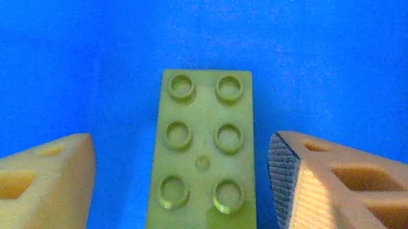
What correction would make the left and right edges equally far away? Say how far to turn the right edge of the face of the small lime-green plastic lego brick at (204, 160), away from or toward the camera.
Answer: turn it away from the camera by 2°
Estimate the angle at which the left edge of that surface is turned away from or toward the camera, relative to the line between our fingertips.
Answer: away from the camera by 6°
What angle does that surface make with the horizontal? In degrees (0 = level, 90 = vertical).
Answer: 19°
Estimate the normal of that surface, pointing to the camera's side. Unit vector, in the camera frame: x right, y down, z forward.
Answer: x=-0.04, y=-0.25, z=-0.97
